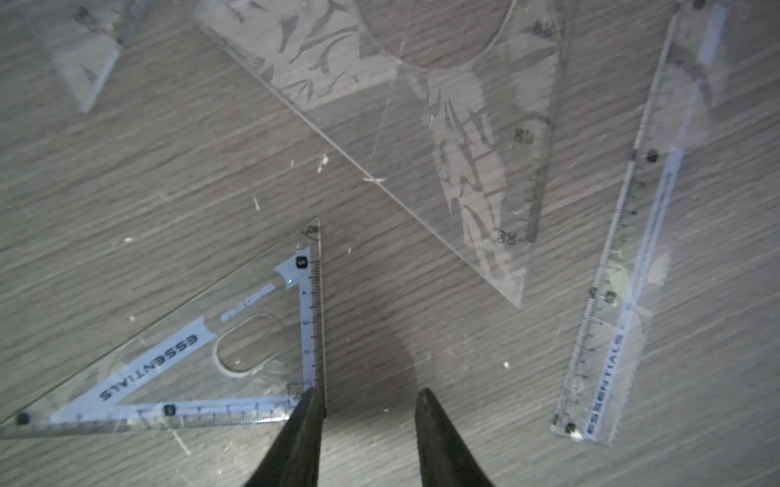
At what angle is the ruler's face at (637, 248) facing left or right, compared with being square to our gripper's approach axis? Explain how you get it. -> Normal (right, down, forward): [0.09, 0.09, -0.99]
Fingers: [-0.03, -0.44, 0.90]
Result: 3° right
